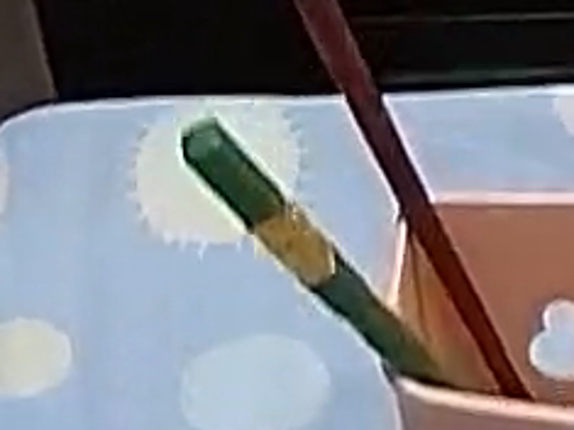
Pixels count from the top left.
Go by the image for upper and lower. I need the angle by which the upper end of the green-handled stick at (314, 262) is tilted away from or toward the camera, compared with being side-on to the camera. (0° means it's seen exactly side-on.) toward by 48 deg
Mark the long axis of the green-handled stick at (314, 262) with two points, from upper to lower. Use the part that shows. (186, 126) and (446, 393)
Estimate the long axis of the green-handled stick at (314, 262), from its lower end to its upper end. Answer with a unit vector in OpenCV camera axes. (-0.49, -0.51, -0.70)
